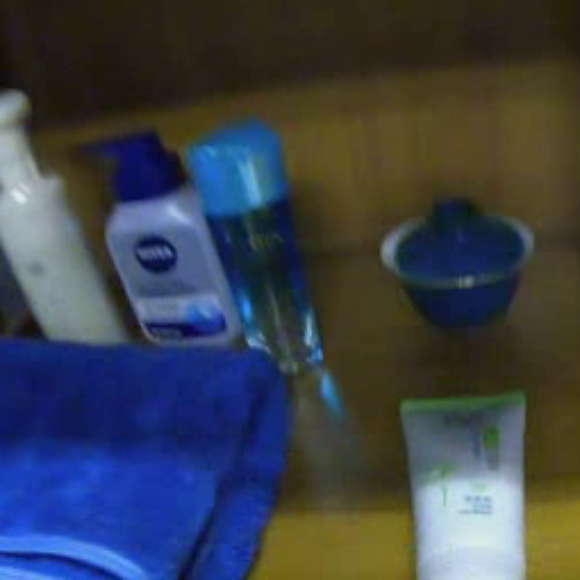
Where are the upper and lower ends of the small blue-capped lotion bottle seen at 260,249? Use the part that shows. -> 227,125 and 296,373
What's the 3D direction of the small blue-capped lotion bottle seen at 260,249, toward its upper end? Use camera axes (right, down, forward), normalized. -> (-0.20, -0.83, -0.52)
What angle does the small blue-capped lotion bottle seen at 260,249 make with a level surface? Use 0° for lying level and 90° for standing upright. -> 88 degrees
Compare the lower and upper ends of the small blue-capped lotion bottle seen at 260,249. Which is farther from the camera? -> the lower end
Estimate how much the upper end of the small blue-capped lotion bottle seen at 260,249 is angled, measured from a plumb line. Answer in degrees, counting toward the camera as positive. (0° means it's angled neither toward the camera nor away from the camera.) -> 0
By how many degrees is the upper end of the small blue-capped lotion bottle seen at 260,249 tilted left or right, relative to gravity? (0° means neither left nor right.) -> right by 2 degrees
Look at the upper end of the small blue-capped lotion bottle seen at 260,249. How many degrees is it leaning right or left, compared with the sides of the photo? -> left by 15 degrees
